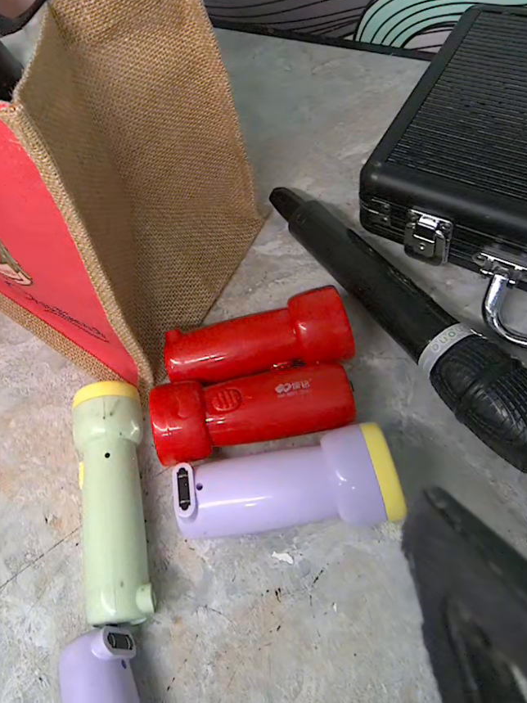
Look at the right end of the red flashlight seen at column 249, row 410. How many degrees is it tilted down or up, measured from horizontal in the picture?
Up by 13°
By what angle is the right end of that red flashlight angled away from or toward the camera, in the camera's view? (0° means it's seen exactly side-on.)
0°
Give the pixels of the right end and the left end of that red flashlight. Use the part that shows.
column 351, row 387 and column 152, row 431
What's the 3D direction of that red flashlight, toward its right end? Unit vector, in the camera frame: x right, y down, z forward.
[0.97, -0.24, 0.05]
